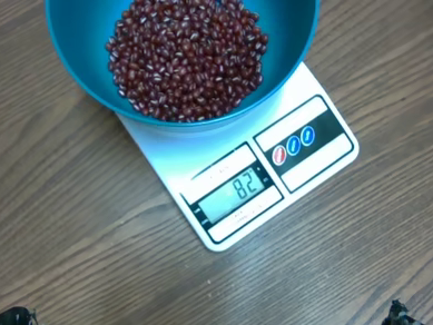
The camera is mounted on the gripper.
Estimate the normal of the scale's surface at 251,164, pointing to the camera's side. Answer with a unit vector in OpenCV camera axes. (0.08, -0.14, -0.99)
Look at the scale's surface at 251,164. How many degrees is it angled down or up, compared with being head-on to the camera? 8 degrees up
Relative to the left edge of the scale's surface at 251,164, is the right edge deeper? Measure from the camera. yes
